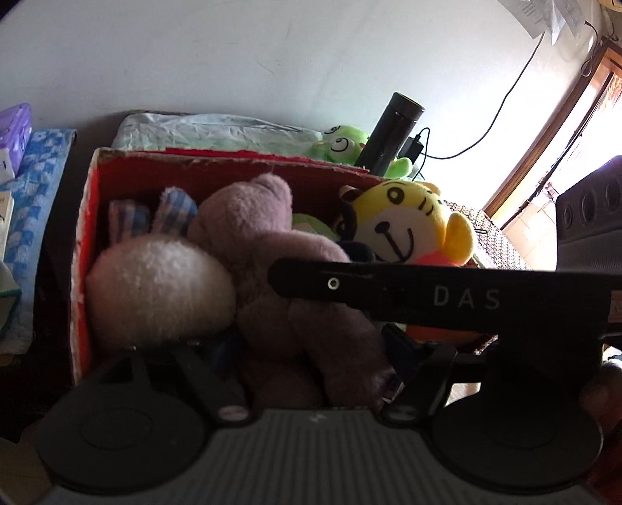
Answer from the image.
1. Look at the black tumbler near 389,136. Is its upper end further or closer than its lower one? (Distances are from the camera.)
closer
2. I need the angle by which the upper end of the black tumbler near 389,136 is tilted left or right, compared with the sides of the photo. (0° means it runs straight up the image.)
right by 31°
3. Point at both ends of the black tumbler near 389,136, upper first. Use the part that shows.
411,99 and 367,172
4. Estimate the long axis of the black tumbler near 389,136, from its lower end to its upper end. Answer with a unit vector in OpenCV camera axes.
(0.37, -0.66, -0.65)
